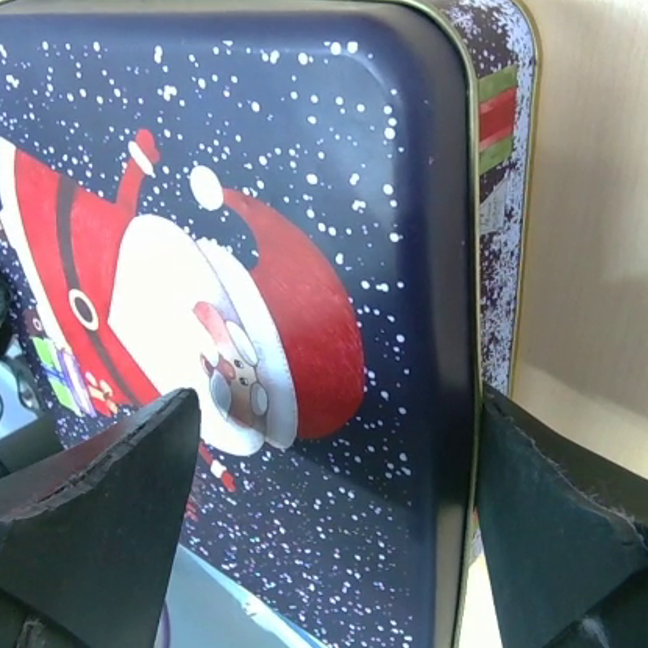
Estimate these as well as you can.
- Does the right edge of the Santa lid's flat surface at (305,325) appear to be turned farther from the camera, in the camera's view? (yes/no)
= no
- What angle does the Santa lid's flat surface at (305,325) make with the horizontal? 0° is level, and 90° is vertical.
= 4°
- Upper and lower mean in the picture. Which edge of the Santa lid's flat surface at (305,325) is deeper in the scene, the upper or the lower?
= the lower edge
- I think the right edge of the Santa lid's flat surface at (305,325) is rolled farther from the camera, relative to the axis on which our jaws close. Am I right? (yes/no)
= no
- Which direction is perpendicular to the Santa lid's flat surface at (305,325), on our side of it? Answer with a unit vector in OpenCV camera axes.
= [-0.67, 0.40, -0.63]
